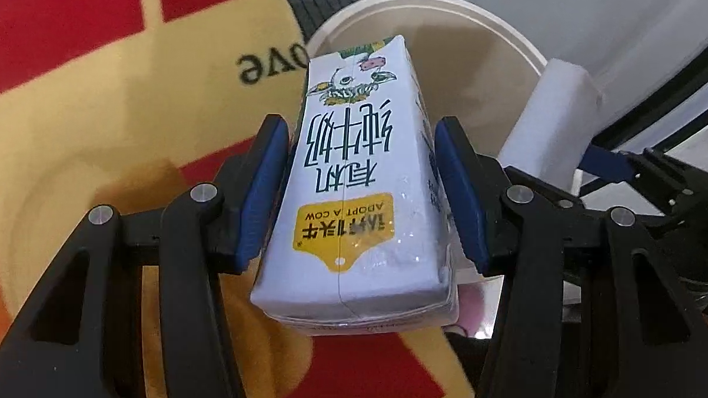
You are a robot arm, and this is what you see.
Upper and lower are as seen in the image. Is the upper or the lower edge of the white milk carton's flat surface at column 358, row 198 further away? upper
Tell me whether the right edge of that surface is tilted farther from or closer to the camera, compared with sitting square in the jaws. closer
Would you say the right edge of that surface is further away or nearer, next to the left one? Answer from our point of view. nearer
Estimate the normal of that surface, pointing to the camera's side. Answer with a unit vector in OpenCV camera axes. x=-0.25, y=-0.57, z=-0.79
